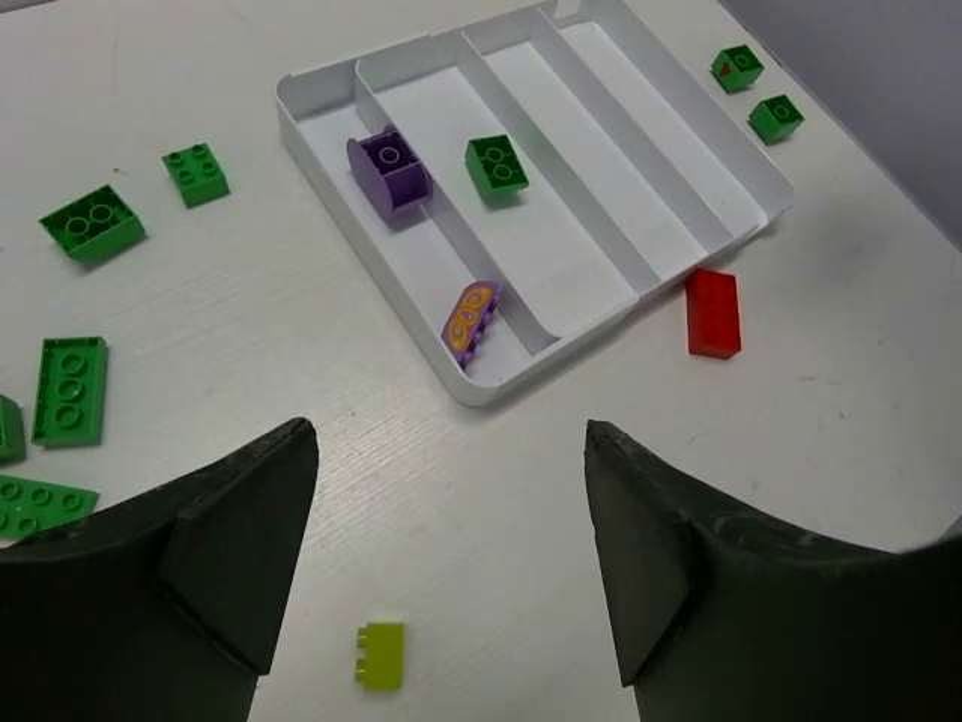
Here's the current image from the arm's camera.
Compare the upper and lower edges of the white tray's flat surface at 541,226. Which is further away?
Upper.
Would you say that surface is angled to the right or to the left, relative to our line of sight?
Right.
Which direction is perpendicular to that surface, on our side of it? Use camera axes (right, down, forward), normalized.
[0.20, -0.37, -0.91]
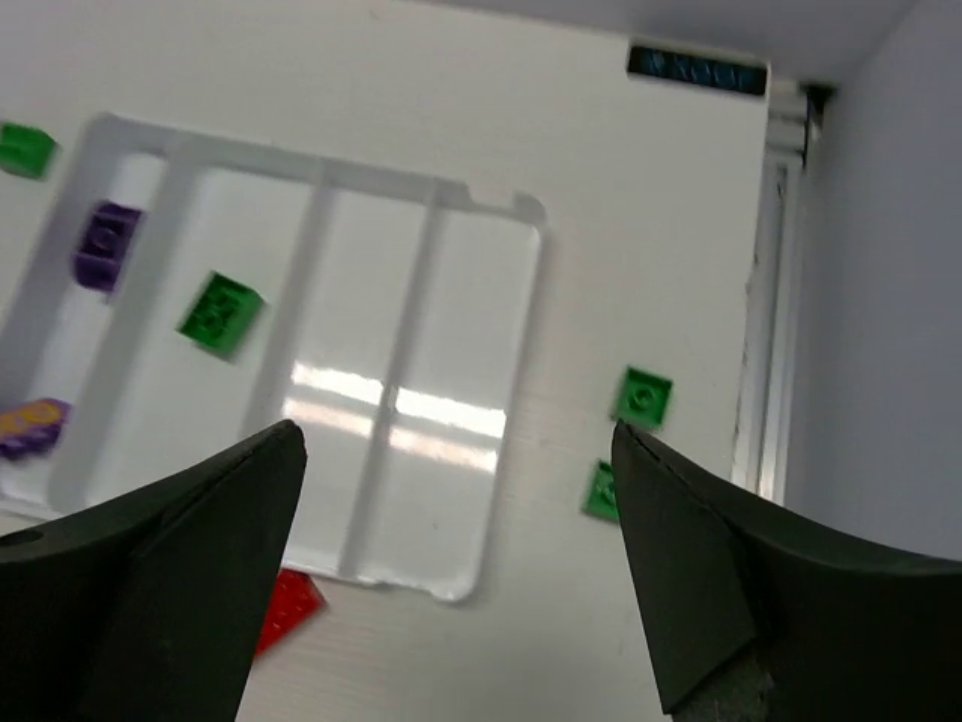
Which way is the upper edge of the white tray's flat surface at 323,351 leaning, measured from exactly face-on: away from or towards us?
Away.
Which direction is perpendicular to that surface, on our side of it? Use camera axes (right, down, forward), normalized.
[0.00, -0.25, -0.97]
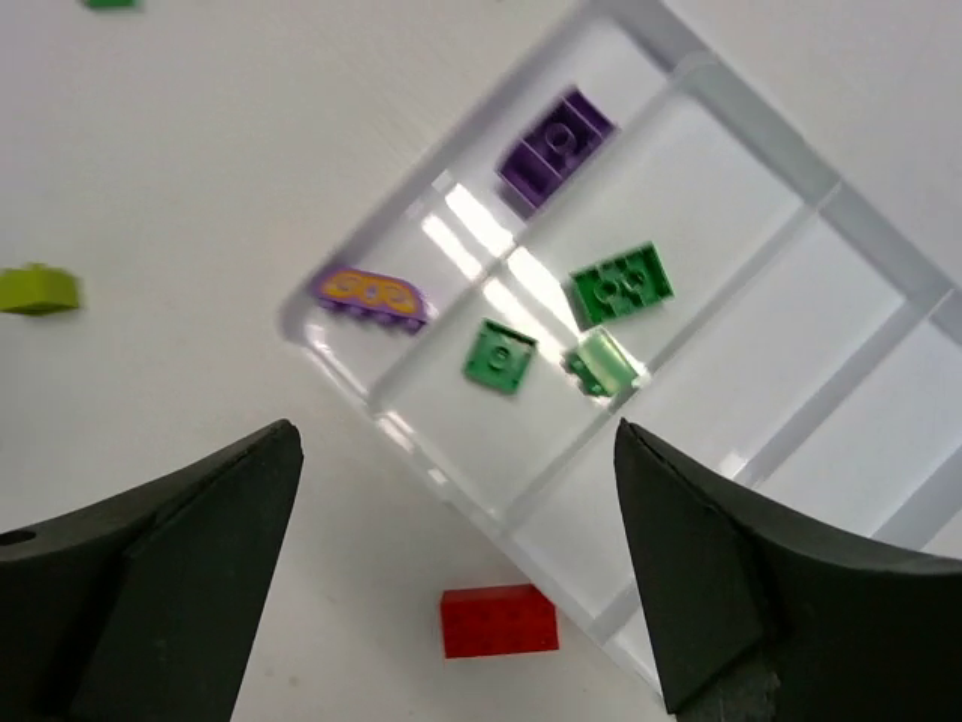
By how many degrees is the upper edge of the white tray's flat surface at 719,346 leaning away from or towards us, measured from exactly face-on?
Away by 3°.
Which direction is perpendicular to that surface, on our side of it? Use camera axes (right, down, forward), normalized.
[-0.04, -0.03, -1.00]
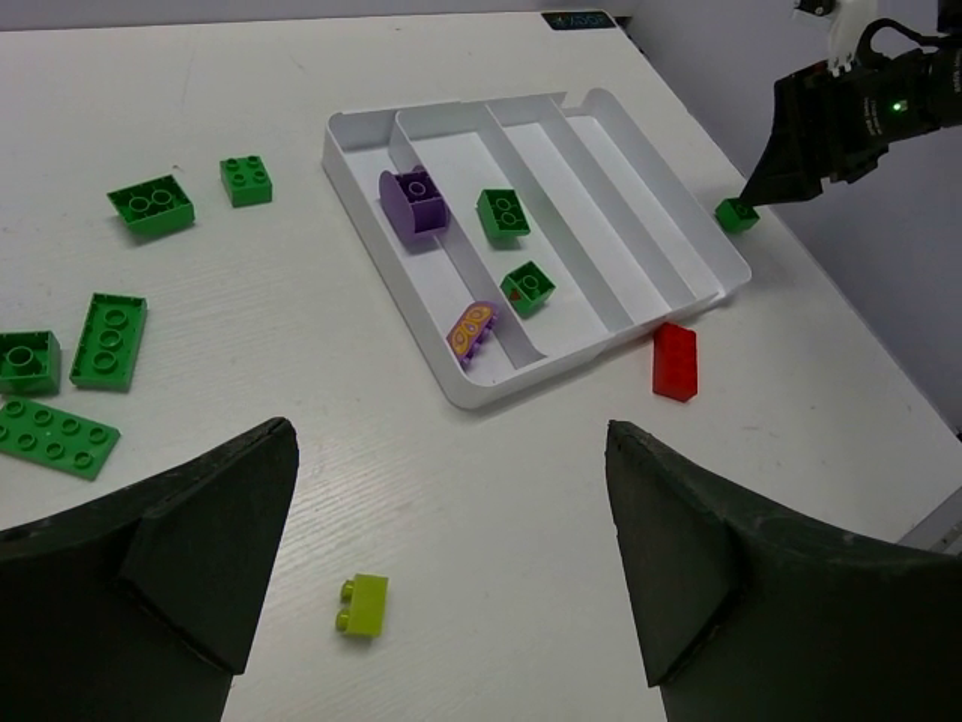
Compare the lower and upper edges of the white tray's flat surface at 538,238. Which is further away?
Upper.
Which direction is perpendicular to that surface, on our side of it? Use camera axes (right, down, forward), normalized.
[0.31, -0.46, -0.83]
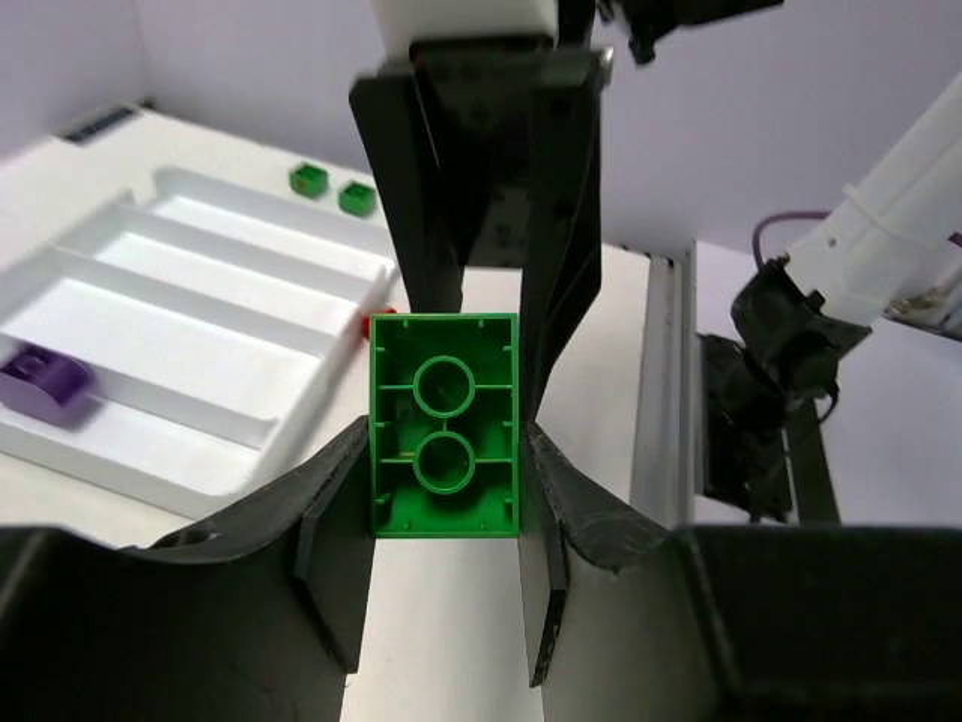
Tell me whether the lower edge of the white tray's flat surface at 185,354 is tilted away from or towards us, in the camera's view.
Towards.
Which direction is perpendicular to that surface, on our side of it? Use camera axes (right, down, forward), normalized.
[0.19, -0.69, -0.70]
